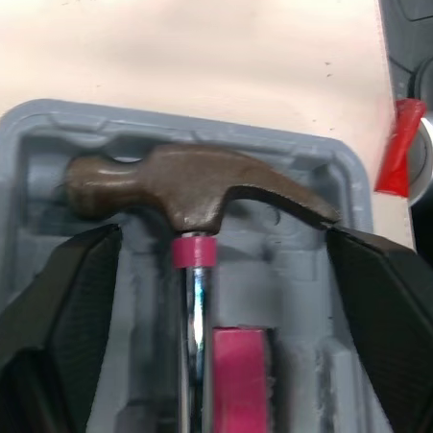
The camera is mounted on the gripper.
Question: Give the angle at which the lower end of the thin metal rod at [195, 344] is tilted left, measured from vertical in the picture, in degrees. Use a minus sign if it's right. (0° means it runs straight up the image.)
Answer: -1

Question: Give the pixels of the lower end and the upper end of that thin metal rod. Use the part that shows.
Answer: [197, 432] and [193, 267]

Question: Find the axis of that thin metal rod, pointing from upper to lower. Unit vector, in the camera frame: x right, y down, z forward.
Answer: (0.03, 0.99, -0.14)

